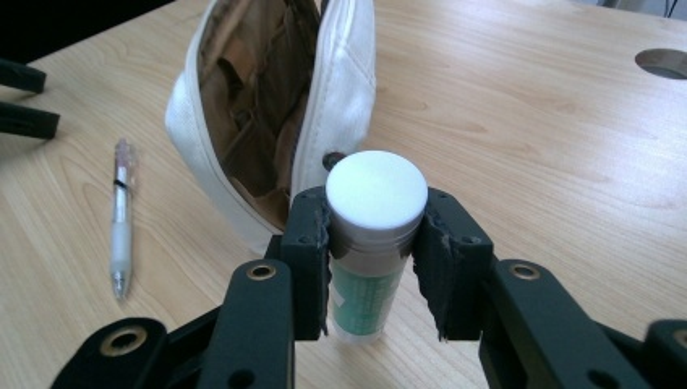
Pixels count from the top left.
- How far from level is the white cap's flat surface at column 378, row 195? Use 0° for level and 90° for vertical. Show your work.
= Normal (right, down, forward): x=0.03, y=-0.59, z=-0.80
Up: x=-0.09, y=-0.64, z=-0.76
Result: 8°
